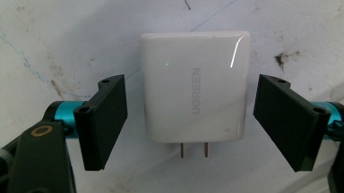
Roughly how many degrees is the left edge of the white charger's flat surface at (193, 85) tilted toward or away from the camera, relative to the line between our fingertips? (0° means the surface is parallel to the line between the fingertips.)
away by 1°
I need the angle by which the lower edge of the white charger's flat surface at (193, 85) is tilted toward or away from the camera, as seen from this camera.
away by 13°
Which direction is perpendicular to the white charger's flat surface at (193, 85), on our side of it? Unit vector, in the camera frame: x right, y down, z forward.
(-0.02, 0.28, -0.96)
